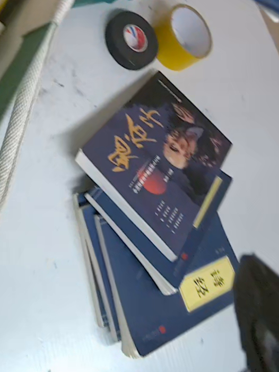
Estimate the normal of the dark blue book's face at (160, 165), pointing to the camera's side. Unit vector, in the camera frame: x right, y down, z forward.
x=0.51, y=-0.39, z=-0.77
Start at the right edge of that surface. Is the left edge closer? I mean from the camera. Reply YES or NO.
YES
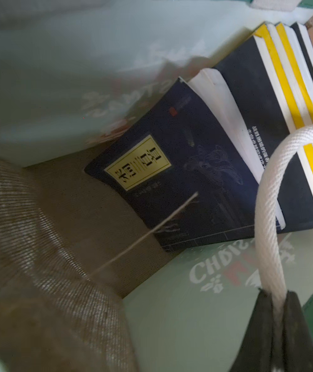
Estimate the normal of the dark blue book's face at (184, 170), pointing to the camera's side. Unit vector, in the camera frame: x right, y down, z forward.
x=-0.68, y=0.50, z=-0.53
